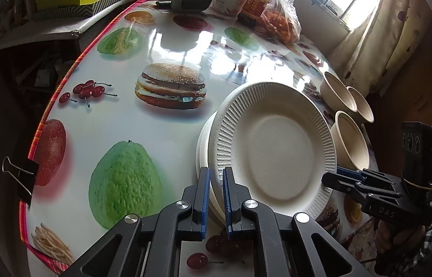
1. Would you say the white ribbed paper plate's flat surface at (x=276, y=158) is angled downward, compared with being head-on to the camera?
No
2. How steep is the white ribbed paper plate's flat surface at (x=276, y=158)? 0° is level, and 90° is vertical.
10 deg
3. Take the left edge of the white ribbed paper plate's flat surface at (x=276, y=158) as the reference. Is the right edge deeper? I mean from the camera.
Yes
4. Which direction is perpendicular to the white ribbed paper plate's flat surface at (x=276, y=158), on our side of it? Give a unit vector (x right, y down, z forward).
x=0.35, y=-0.29, z=-0.89
